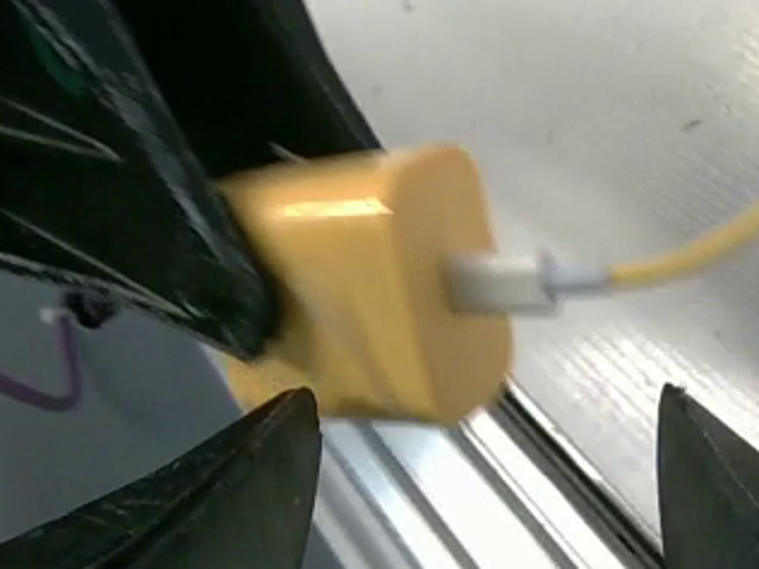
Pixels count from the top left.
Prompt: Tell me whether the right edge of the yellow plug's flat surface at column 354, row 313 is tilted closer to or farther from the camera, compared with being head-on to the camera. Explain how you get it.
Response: Normal (right, down, forward): x=-0.54, y=0.37, z=-0.76
Result: Closer to the camera

